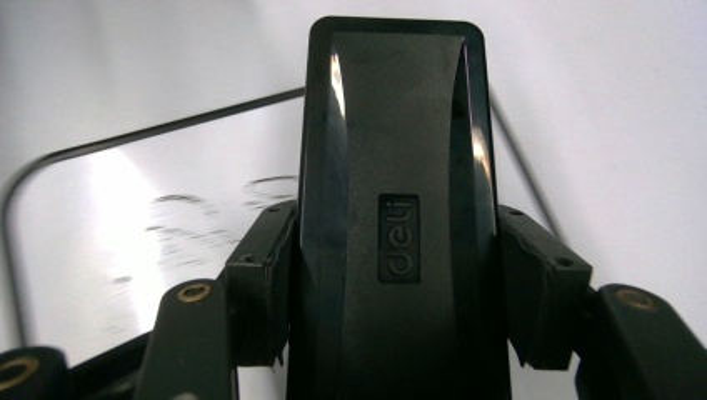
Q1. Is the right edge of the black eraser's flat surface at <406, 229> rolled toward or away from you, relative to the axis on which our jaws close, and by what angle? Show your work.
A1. Normal (right, down, forward): (0.00, -0.22, -0.98)
Line between the fingertips: (1.00, 0.01, 0.01)
Result: 0°

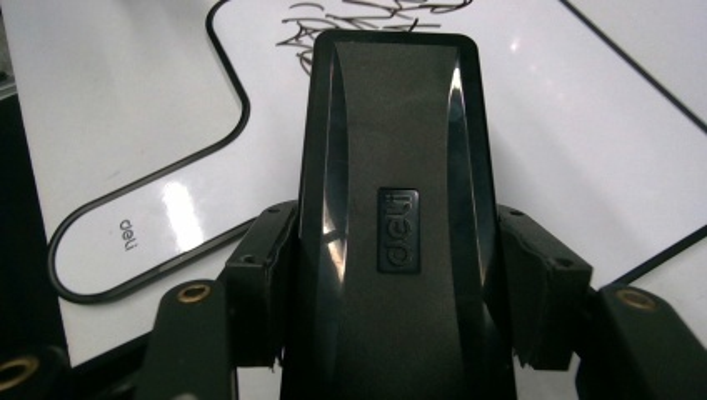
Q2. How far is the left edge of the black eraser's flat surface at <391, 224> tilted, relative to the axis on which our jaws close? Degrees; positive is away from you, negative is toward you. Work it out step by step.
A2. Normal (right, down, forward): (-0.02, -0.32, -0.95)
Line between the fingertips: (1.00, 0.01, 0.01)
Result: 2

